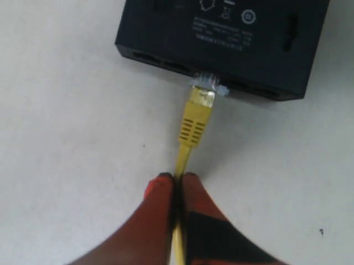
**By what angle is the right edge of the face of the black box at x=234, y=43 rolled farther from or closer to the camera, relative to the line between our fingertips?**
2° farther from the camera

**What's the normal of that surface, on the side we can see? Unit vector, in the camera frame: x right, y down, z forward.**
(0.03, 0.08, -1.00)

